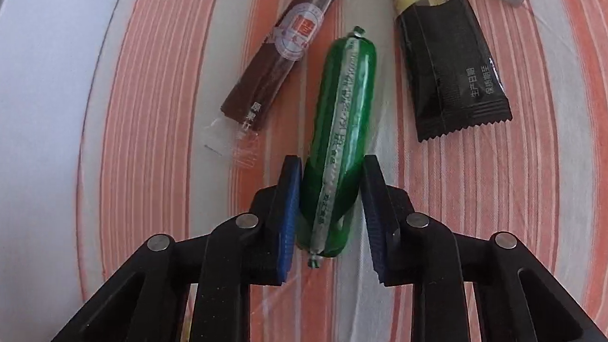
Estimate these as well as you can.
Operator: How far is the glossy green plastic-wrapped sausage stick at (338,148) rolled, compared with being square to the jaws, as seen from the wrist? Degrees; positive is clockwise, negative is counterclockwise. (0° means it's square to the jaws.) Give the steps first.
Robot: Ends: upper (357,27); lower (316,267)
Axis, lower to upper (right, down, forward): (0.18, -0.98, -0.05)
Fingers: (0.07, -0.51, 0.86)
Result: 11
